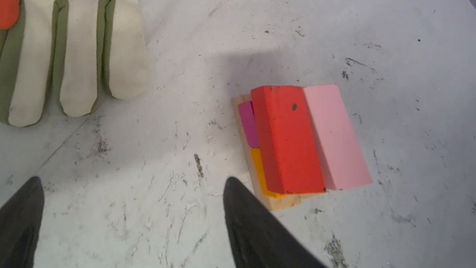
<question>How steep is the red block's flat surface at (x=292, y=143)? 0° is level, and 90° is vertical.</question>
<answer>3°</answer>
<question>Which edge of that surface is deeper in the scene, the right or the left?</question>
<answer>The right edge</answer>
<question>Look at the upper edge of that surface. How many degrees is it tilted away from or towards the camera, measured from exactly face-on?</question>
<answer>Away from the camera by 5°</answer>
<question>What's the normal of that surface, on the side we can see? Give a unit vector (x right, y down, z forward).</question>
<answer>[0.51, -0.07, -0.86]</answer>
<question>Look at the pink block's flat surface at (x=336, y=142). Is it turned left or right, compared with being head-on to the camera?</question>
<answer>Right</answer>
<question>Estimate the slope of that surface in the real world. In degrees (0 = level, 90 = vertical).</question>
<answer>1°</answer>
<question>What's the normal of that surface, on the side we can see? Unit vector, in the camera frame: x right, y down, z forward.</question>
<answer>[0.56, -0.08, -0.83]</answer>
